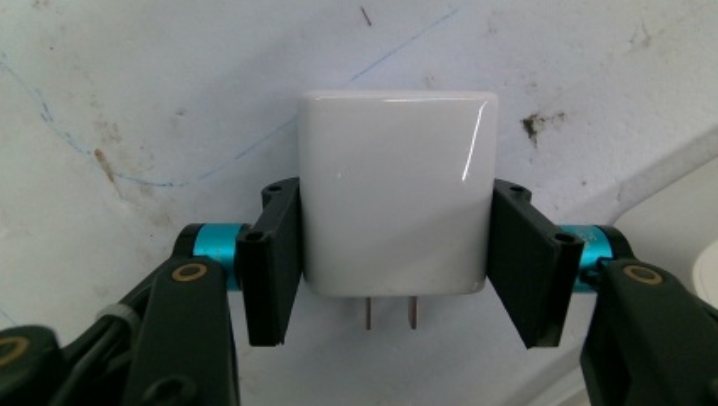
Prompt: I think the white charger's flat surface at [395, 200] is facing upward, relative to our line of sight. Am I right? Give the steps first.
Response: Normal (right, down, forward): x=0.00, y=0.20, z=-0.98
Result: No

